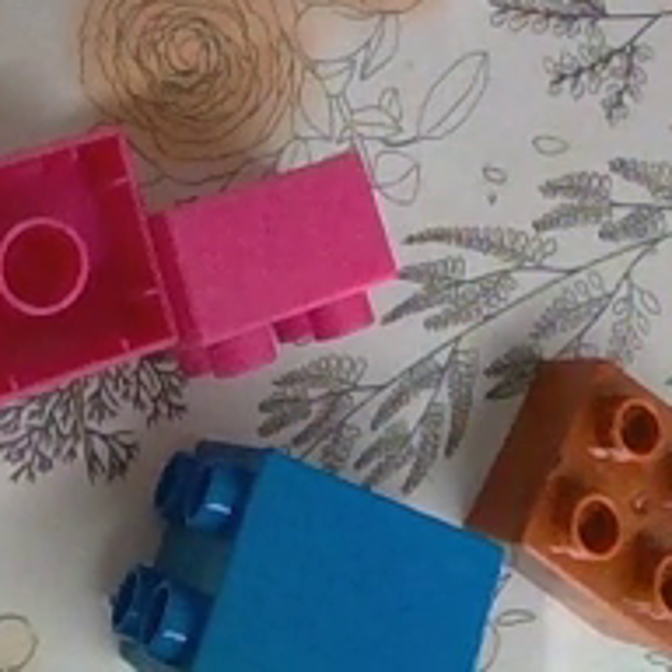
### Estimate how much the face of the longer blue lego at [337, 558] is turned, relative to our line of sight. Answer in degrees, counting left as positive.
-21

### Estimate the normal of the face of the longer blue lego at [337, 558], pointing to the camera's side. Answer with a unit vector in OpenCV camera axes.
x=0.36, y=-0.03, z=-0.93

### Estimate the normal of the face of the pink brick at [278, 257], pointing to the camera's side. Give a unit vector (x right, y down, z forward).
x=0.37, y=-0.06, z=-0.93

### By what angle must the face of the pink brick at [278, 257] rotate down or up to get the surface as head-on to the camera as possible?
turn it down by 6 degrees

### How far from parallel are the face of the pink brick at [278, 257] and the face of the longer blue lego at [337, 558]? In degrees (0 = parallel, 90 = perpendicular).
2 degrees

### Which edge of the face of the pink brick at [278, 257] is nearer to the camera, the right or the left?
left

